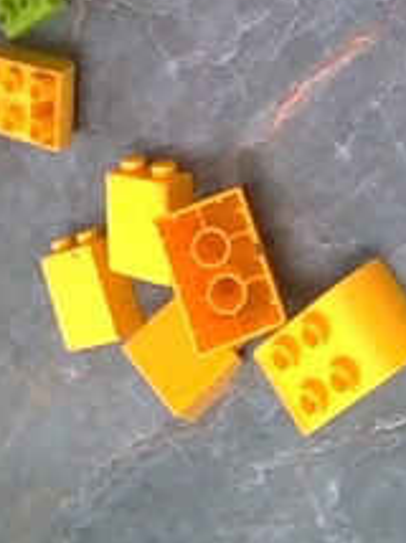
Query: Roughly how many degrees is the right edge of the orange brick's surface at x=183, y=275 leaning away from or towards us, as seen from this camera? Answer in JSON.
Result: {"direction": "away", "degrees": 4}
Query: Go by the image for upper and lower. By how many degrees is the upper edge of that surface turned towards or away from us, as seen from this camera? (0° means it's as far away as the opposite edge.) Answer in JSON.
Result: {"direction": "towards", "degrees": 1}
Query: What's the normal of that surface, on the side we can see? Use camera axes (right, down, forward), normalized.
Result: x=0.09, y=0.02, z=-1.00
